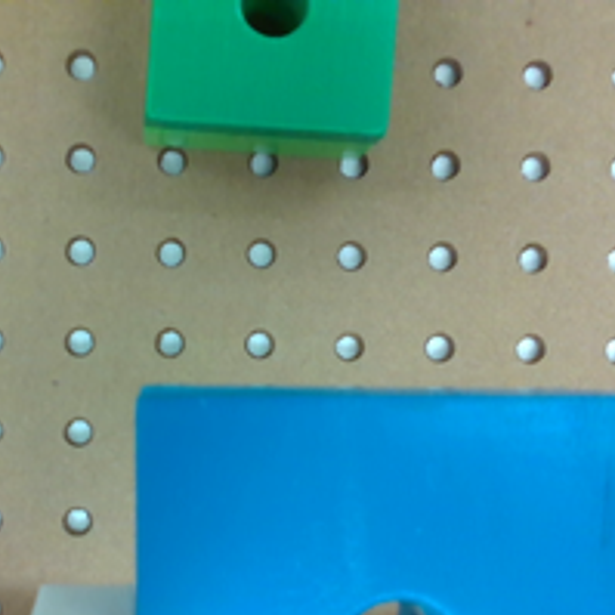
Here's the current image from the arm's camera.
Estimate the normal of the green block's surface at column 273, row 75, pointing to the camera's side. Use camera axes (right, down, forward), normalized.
(0.20, -0.02, -0.98)
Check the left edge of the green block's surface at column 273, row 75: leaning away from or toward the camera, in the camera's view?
Toward
